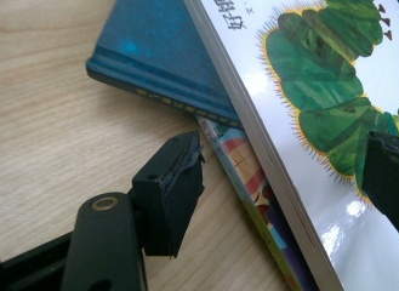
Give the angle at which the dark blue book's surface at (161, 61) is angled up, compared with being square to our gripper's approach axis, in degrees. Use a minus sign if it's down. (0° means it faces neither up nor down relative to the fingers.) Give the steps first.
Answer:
Normal (right, down, forward): x=0.20, y=-0.27, z=-0.94
Fingers: x=0.21, y=-0.32, z=0.93
Result: 36
